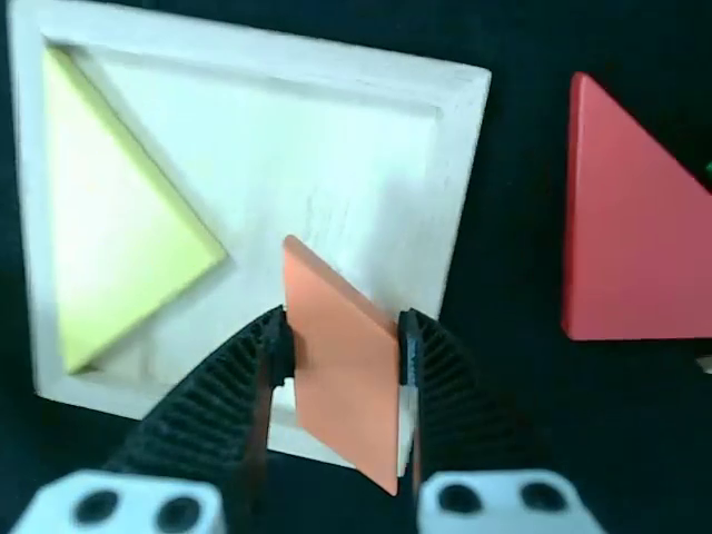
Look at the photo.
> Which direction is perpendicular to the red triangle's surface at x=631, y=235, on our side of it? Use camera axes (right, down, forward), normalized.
x=-0.14, y=0.29, z=-0.95
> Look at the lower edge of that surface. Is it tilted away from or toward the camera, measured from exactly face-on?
Away.
